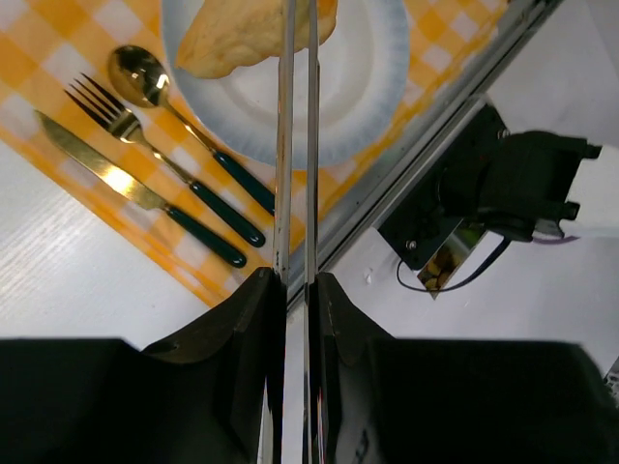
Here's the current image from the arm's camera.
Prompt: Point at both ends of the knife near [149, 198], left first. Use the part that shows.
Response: [28, 119] and [246, 262]

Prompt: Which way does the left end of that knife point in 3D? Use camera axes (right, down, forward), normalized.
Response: (-0.75, -0.56, -0.36)

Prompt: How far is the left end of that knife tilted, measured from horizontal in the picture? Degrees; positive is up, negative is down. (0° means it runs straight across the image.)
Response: 33

